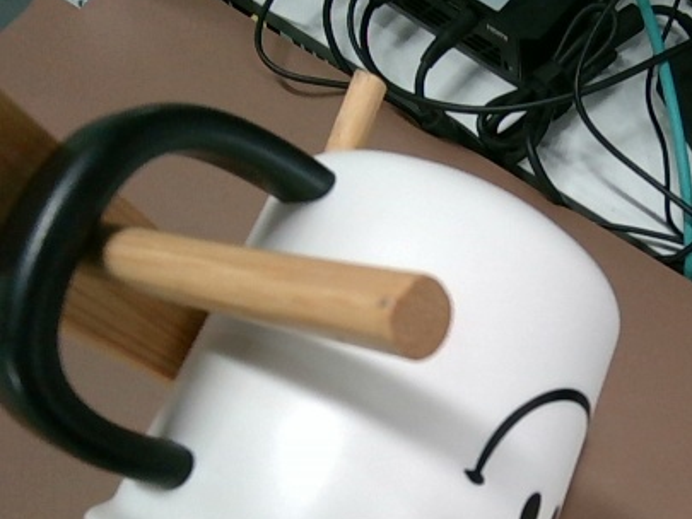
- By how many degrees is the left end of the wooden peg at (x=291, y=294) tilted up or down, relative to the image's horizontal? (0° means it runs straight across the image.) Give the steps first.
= Ends: left (x=102, y=256); right (x=449, y=325)
Result: 11 degrees up
